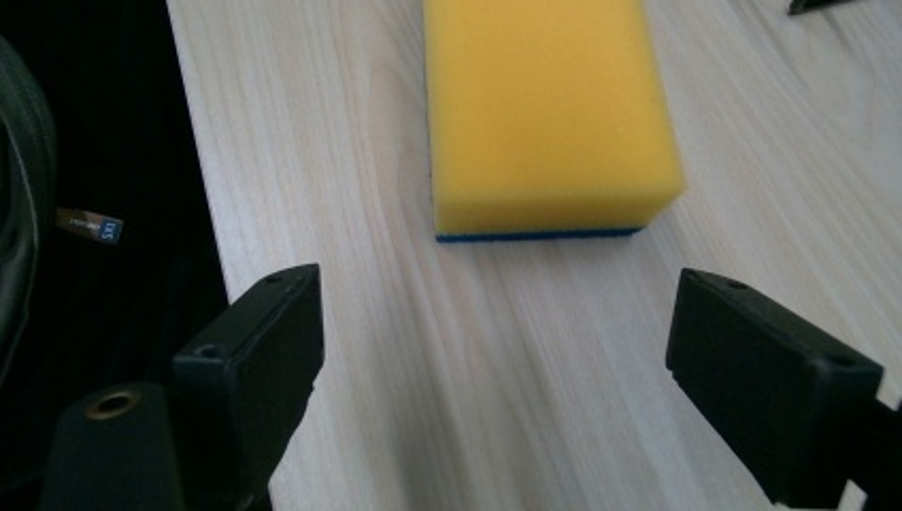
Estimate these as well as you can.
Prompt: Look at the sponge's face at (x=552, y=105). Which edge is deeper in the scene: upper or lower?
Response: Upper.

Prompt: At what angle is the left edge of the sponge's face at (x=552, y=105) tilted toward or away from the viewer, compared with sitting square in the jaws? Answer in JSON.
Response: {"direction": "toward", "degrees": 2}

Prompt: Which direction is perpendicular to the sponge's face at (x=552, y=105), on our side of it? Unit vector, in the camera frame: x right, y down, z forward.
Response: (0.05, -0.29, -0.96)

